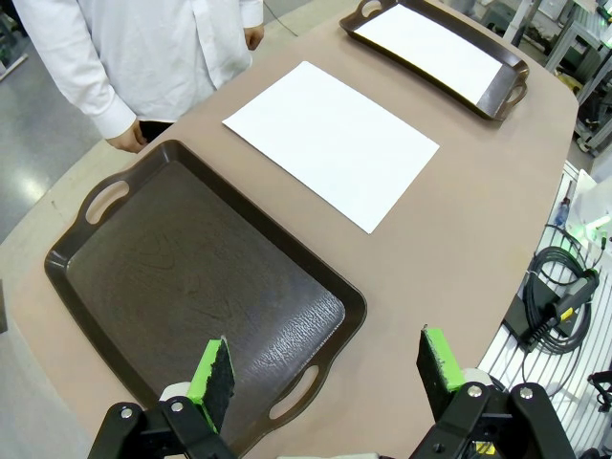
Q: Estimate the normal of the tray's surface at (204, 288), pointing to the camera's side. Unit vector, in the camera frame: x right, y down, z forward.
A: x=0.05, y=-0.38, z=-0.92
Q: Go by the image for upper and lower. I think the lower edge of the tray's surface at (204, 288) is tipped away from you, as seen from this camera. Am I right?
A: nope
